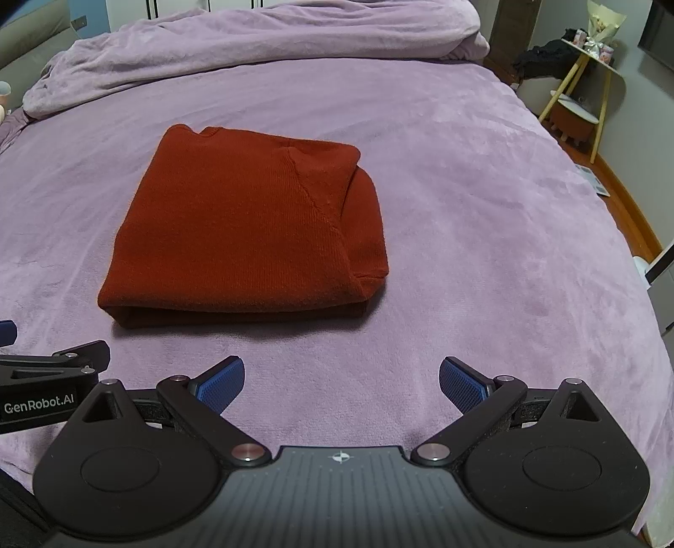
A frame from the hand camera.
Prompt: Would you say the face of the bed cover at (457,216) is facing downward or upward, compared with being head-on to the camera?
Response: upward

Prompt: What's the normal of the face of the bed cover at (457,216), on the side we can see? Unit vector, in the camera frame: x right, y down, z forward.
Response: (0.02, -0.59, -0.81)

